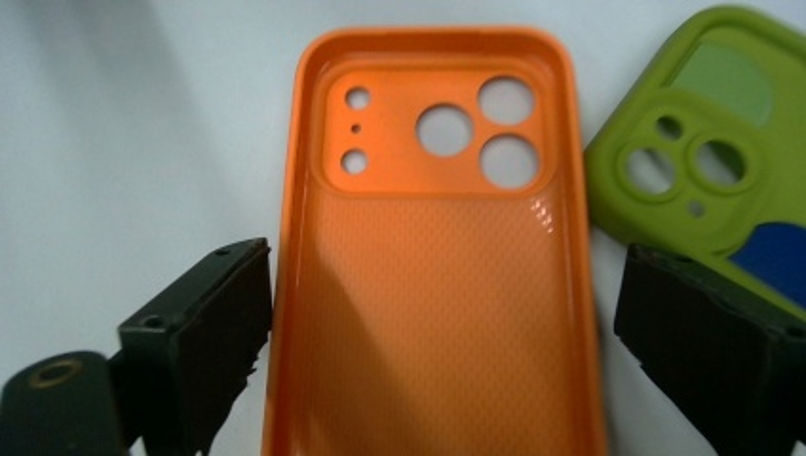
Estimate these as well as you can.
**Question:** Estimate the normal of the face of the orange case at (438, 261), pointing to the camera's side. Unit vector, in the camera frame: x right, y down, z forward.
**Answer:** x=-0.05, y=-0.25, z=-0.97

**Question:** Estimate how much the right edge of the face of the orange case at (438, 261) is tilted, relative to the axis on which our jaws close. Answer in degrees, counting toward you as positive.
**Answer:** 3

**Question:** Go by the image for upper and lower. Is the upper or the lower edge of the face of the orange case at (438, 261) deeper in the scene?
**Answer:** Upper.

